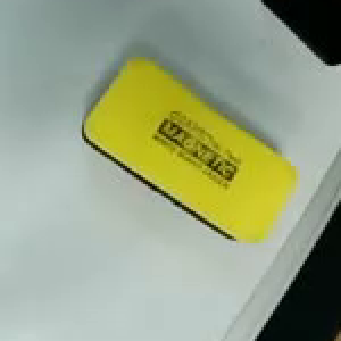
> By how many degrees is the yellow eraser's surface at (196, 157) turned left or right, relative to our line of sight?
16 degrees right
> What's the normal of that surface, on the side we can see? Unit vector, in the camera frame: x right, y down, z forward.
x=0.22, y=-0.04, z=-0.98
